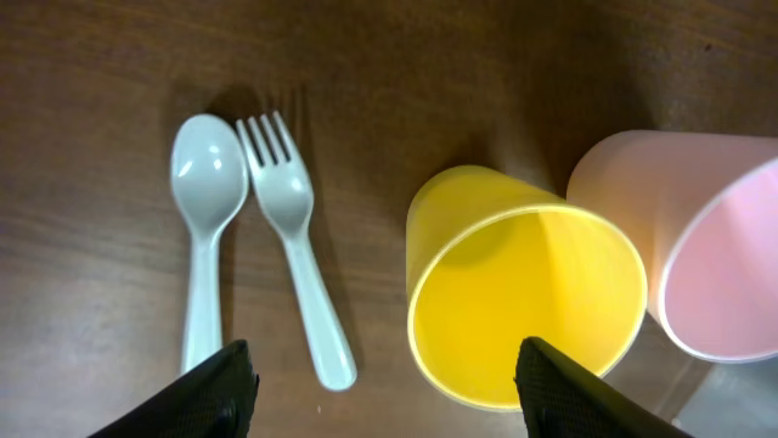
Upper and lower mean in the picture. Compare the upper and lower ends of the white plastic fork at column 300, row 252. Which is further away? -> Lower.
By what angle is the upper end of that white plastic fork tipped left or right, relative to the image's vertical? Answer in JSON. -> {"direction": "left", "degrees": 16}
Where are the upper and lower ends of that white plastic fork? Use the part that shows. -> column 262, row 115 and column 340, row 391
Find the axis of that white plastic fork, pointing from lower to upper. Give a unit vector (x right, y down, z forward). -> [-0.16, -0.90, -0.40]
